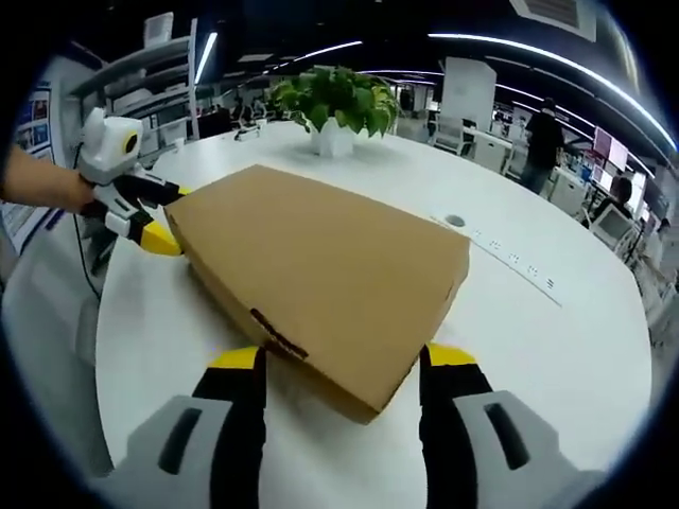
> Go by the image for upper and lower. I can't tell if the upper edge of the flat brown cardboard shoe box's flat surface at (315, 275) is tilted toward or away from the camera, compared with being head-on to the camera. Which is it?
away
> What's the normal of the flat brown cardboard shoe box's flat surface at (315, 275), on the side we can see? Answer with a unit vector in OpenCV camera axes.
x=0.01, y=-0.77, z=-0.64
